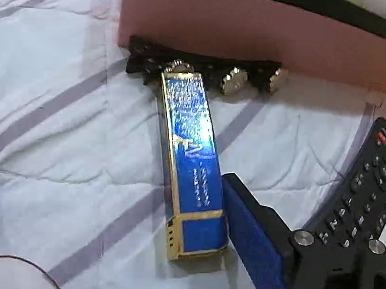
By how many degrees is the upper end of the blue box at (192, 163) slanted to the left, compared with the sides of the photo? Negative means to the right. 6
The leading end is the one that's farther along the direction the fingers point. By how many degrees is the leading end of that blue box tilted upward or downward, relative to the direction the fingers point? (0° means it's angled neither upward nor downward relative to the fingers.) 40° upward
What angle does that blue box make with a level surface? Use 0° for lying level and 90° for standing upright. 1°
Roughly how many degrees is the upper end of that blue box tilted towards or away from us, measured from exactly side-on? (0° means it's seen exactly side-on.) 22° away from us
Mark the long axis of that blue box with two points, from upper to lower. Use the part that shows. (179, 69) and (199, 256)
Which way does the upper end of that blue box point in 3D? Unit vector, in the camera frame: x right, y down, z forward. [-0.13, -0.91, 0.40]
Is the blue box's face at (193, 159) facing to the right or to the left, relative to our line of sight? To the right
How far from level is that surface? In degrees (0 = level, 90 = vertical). 2°
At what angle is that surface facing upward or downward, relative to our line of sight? 23° upward
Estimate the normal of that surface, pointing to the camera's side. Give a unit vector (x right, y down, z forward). [0.29, -0.42, -0.86]
